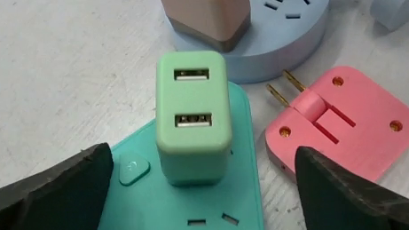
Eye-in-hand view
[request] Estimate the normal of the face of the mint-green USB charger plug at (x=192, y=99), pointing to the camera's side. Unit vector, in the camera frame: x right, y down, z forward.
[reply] (0.00, -0.43, -0.90)
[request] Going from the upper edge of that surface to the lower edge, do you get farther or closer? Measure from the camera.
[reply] Closer.
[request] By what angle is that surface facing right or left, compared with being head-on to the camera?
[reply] 2 degrees left.
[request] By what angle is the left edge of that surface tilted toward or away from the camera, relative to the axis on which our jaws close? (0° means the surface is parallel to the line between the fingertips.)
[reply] 2 degrees toward.
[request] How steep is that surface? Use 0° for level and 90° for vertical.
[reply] 10 degrees.
